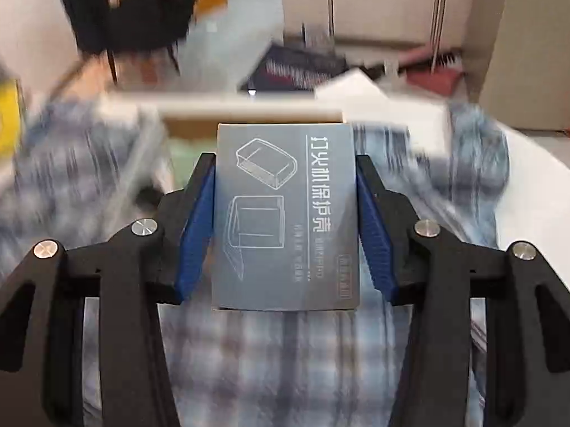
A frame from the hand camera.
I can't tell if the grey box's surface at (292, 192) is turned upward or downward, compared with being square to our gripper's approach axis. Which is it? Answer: Upward.
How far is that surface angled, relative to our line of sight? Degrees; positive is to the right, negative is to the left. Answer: 2
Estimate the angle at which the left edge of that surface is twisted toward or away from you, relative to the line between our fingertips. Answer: 1 degree away from me.
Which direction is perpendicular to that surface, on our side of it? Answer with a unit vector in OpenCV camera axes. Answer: [0.01, 0.05, -1.00]
